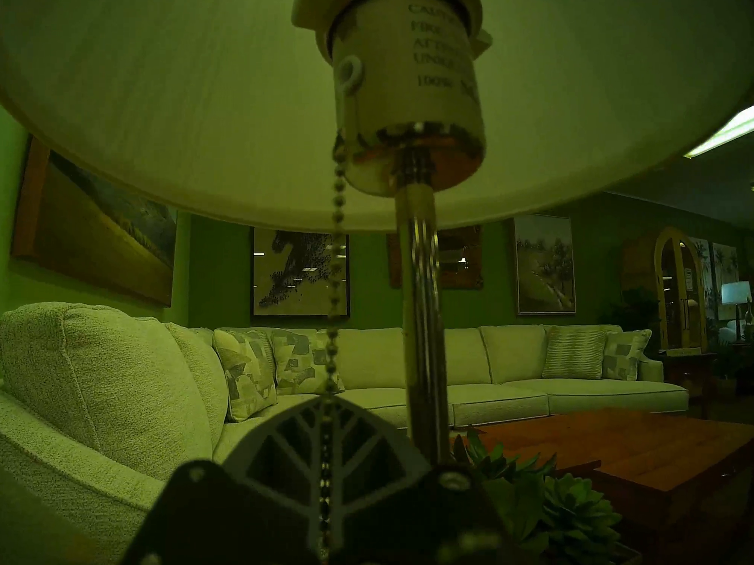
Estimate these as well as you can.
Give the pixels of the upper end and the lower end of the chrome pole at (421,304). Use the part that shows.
(409,147) and (430,464)

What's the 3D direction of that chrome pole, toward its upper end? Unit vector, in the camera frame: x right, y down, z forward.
x=-0.06, y=-0.99, z=0.14

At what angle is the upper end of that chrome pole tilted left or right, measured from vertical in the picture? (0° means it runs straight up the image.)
4° left

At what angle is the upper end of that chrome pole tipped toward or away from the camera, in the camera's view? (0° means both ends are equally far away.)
5° away

